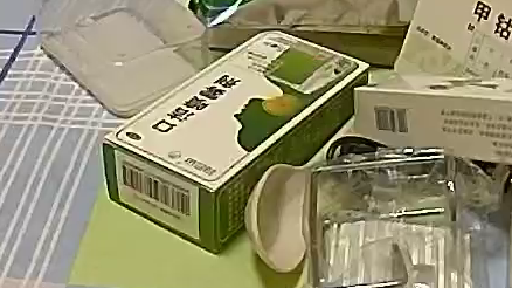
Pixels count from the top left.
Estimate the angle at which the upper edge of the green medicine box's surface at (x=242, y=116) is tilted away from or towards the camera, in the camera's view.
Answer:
away by 55 deg
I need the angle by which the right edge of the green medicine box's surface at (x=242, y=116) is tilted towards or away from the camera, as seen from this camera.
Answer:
away by 3 deg
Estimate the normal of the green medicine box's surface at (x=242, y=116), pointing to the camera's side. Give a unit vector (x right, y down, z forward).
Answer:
[0.04, -0.80, -0.60]
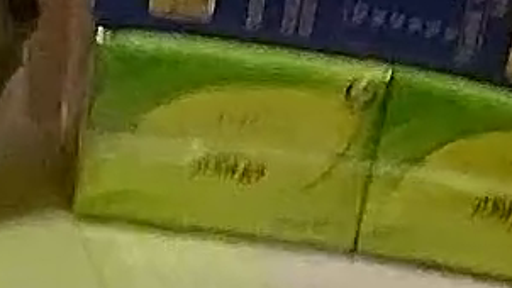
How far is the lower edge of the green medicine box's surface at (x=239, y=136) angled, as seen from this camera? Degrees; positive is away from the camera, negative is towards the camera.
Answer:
14
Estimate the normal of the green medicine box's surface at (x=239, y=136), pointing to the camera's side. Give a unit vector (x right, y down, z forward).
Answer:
[0.15, 0.24, -0.96]
